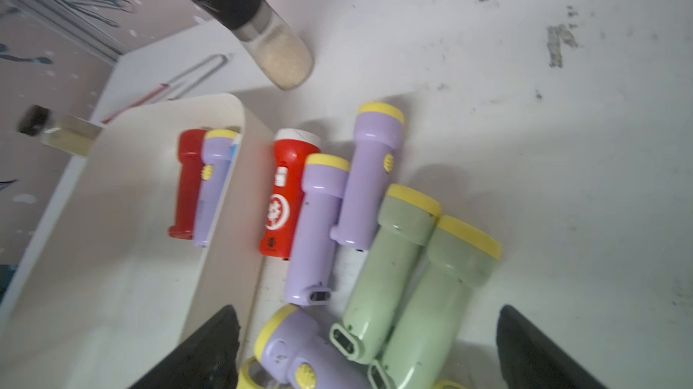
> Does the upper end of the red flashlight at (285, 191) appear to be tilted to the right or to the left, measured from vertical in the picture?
Right.
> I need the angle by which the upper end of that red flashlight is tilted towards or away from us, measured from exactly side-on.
Away by 7 degrees.
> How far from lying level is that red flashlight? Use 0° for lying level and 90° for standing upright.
8 degrees.
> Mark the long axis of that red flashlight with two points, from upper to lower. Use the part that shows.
(295, 128) and (275, 258)
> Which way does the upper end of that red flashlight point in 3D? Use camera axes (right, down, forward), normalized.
(0.10, -0.99, 0.13)
